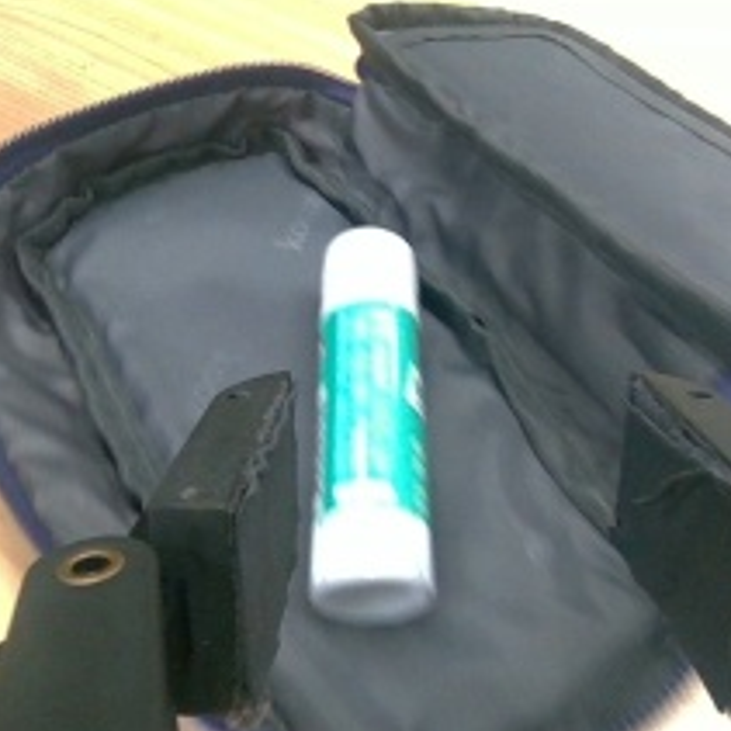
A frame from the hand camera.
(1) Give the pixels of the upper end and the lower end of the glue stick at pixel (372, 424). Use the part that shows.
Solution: (372, 230) and (372, 622)
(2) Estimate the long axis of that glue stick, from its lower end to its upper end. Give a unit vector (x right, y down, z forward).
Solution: [0.01, -0.80, 0.60]
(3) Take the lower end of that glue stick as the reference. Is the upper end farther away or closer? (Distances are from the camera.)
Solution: farther away
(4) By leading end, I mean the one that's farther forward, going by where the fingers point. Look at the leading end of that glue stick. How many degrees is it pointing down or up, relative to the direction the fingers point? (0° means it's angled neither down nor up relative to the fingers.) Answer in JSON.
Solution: {"direction": "up", "degrees": 37}
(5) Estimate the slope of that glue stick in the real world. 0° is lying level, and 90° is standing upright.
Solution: 1°
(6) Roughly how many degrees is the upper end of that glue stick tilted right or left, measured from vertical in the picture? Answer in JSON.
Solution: {"direction": "none", "degrees": 0}
